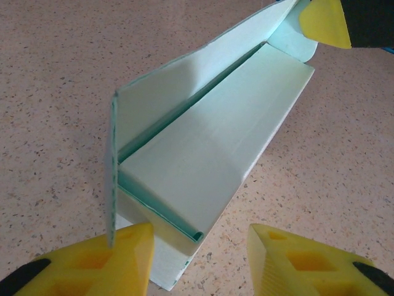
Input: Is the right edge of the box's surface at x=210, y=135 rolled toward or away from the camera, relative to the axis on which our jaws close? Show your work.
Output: Normal (right, down, forward): (0.28, -0.54, -0.80)
Line between the fingertips: (1.00, 0.00, -0.02)
Result: away
